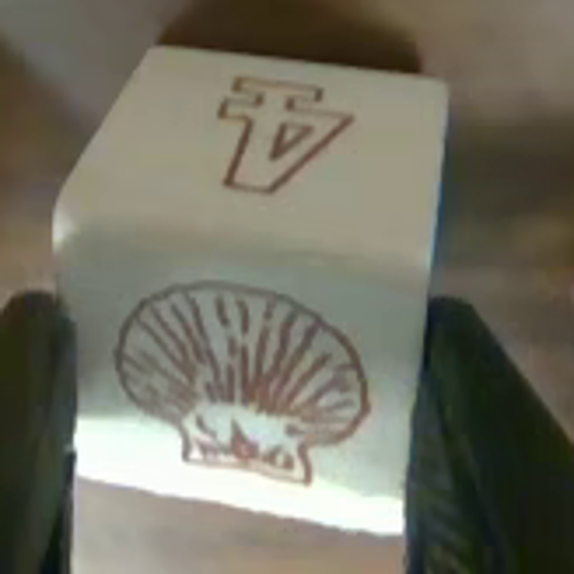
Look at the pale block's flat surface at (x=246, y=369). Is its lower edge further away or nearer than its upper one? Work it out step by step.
Normal (right, down, forward): x=-0.17, y=0.50, z=-0.85
Result: Further away.

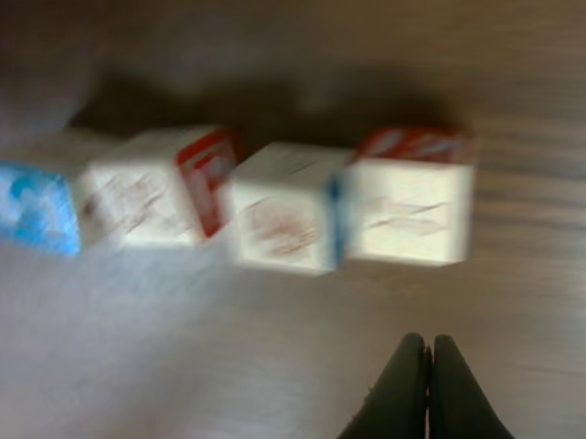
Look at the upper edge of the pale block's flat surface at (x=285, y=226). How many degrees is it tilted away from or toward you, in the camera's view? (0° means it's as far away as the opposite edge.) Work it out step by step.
Normal (right, down, forward): x=-0.38, y=0.46, z=-0.80
Result: Toward me by 31 degrees.

